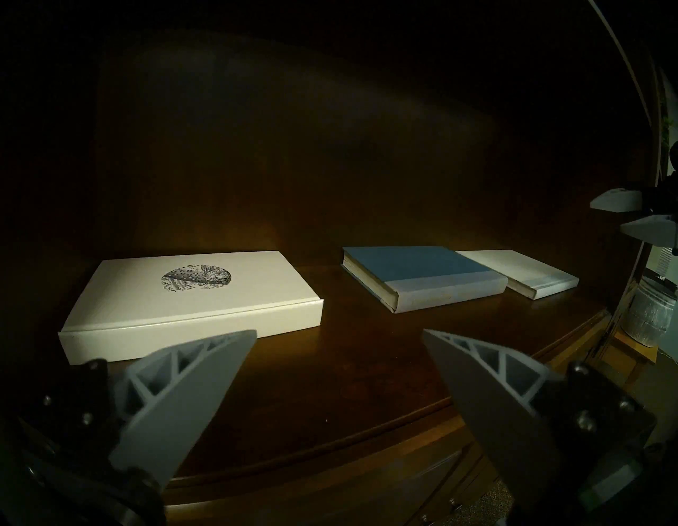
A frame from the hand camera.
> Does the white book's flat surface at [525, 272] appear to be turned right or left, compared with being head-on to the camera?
Right
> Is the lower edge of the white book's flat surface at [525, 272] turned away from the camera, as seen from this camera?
No
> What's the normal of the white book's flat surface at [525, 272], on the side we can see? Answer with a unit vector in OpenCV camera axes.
(0.12, -0.92, -0.36)
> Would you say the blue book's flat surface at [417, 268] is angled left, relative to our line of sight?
No
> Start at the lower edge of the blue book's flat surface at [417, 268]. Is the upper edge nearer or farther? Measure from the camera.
Farther
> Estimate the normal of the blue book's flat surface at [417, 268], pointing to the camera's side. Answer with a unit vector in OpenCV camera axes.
(0.13, -0.92, -0.37)
